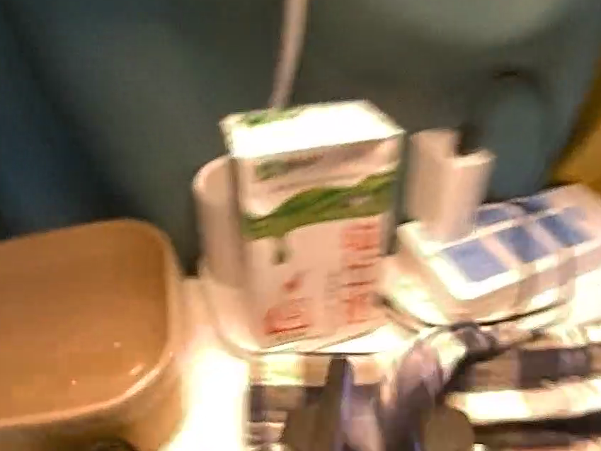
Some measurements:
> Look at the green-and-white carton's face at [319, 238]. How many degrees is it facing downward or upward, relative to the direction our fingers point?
25 degrees down.
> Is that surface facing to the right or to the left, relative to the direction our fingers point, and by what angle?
25 degrees right.
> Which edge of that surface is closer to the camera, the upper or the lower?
Upper.
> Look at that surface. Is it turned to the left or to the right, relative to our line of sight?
Right.
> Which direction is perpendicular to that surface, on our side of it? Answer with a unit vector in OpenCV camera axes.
(0.27, 0.53, -0.80)
